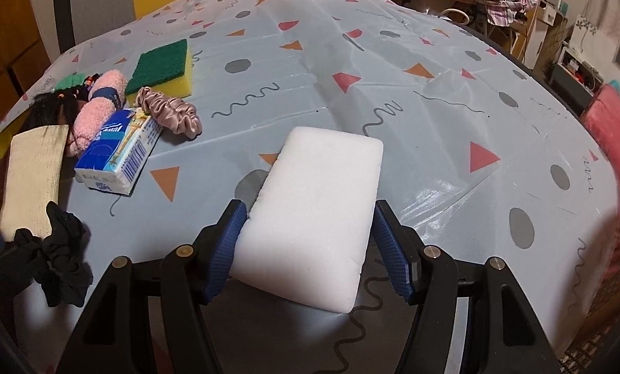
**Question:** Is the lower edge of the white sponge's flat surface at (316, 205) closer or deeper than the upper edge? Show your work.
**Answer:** Normal (right, down, forward): [-0.04, -0.55, -0.83]
Result: closer

